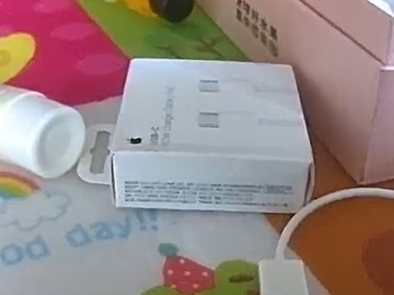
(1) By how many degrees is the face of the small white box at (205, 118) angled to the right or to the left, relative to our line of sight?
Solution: 4° right
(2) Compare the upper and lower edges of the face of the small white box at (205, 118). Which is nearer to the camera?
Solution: lower
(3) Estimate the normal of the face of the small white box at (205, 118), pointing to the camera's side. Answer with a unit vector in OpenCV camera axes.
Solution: (0.03, -0.81, -0.59)
